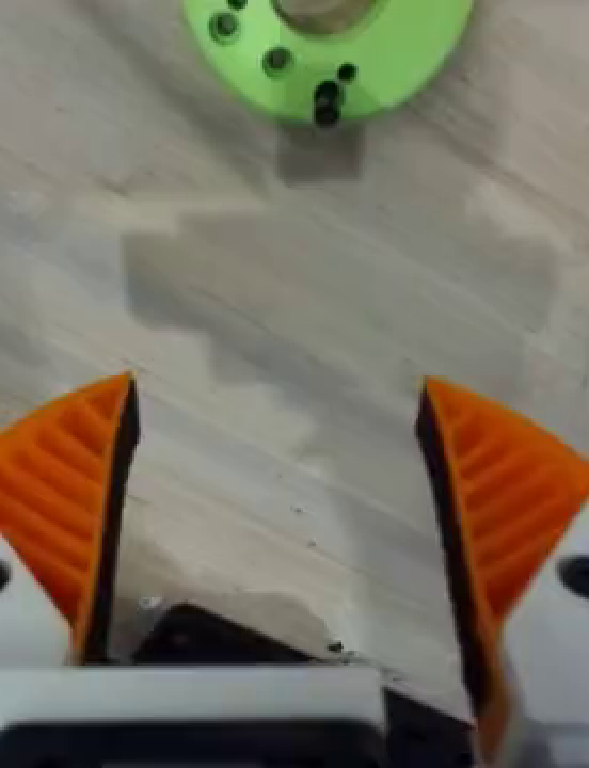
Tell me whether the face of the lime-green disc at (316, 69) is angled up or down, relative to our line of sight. Down.
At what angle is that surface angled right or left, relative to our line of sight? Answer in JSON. {"direction": "right", "degrees": 3}
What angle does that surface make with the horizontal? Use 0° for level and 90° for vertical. 1°.
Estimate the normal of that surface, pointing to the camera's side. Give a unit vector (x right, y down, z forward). (0.02, 0.52, -0.85)
